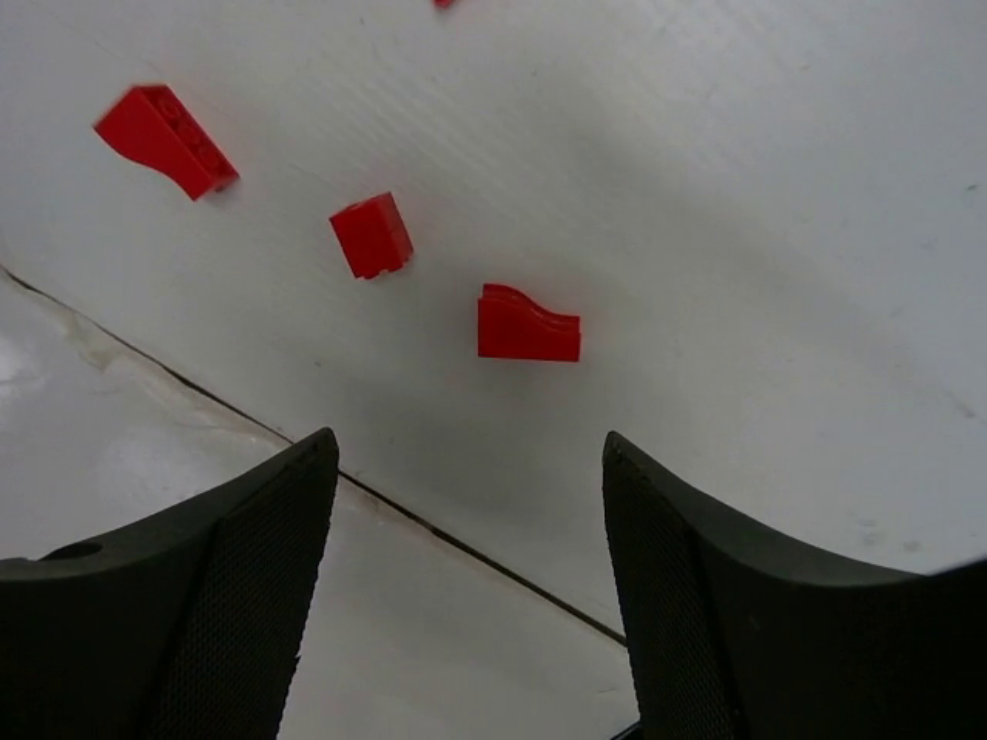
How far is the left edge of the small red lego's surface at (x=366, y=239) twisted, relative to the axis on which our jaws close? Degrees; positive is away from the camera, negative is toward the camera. 2
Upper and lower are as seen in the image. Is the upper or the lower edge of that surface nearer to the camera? Upper.
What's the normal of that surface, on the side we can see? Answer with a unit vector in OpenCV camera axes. x=-0.04, y=0.41, z=-0.91
